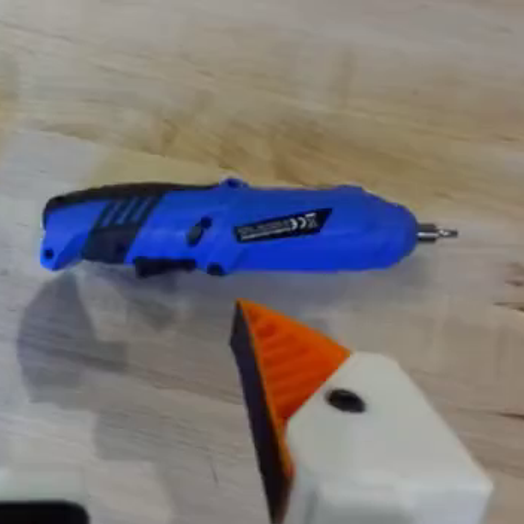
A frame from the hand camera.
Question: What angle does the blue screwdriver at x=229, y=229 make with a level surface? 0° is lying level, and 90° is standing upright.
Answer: 3°.

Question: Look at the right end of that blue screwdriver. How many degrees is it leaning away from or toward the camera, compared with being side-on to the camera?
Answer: 6° away from the camera.

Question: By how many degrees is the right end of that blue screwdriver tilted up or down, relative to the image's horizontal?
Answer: 1° down.

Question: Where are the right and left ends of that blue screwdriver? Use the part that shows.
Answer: x=457, y=234 and x=40, y=226

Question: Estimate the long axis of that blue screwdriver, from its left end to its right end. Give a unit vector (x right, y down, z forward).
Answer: [0.99, 0.03, 0.15]

